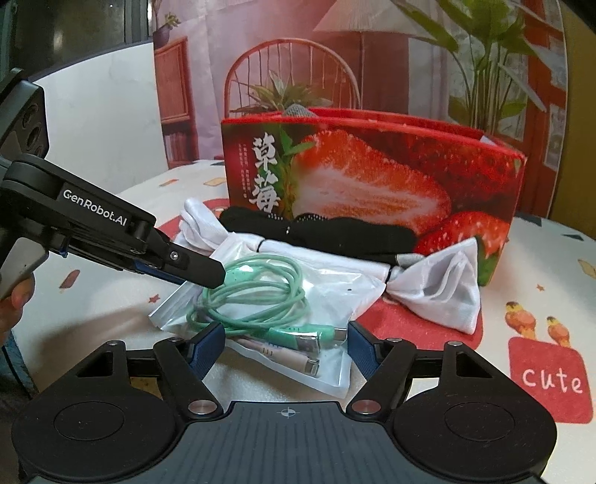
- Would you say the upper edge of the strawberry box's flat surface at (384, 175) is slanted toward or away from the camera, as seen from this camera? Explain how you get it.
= Normal (right, down, forward): [-0.48, 0.44, -0.76]
Result: Toward the camera.
